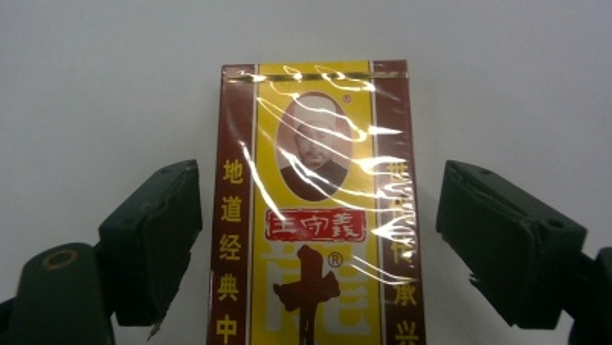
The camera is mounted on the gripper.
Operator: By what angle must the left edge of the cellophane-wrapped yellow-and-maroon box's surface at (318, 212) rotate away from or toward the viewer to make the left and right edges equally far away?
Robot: turn it away from the viewer by 2°
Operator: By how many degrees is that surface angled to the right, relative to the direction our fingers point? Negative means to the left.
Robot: -4
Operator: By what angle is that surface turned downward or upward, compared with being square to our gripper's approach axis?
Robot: up by 30°
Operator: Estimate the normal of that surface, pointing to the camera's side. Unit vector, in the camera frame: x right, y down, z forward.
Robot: (-0.01, -0.17, -0.99)
